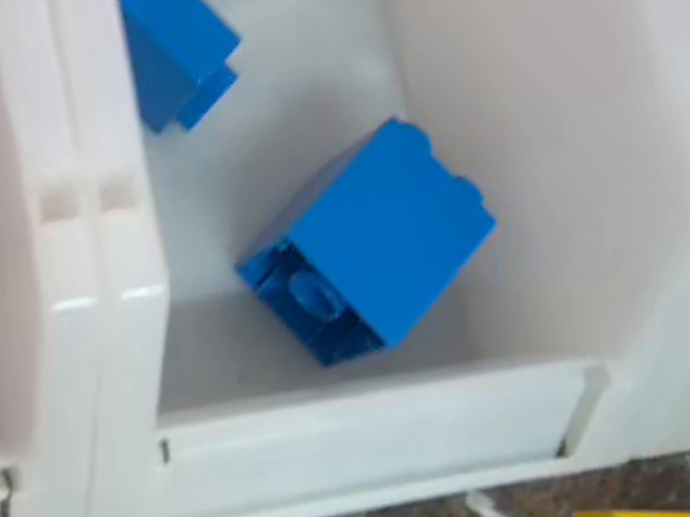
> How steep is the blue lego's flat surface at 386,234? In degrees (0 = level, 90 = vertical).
0°.
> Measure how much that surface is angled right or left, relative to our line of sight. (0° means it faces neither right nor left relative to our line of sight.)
29° right.
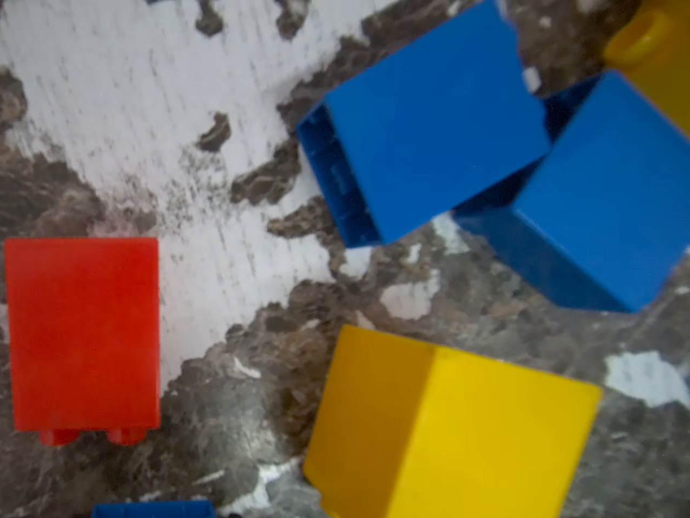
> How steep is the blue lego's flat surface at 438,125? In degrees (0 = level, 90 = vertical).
0°.
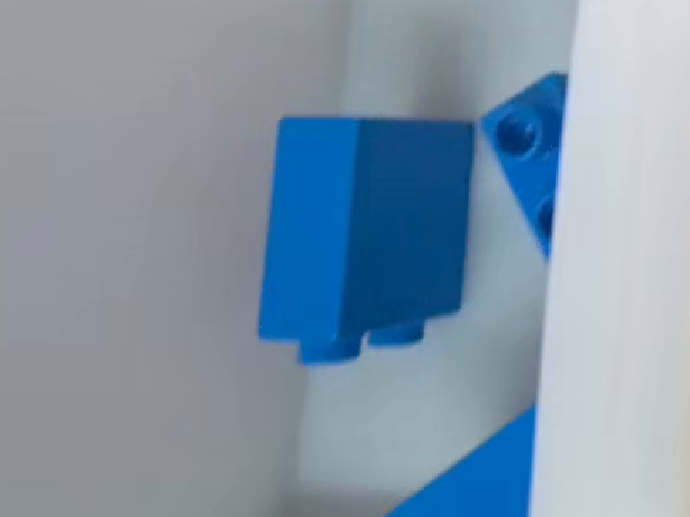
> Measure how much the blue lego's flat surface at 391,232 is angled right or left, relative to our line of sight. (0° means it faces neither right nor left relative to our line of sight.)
51° right.
